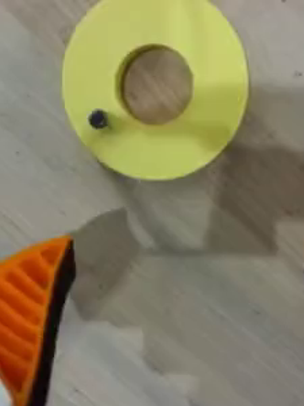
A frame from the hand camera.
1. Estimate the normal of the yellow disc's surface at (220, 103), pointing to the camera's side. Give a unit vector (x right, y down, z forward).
x=-0.12, y=0.15, z=-0.98
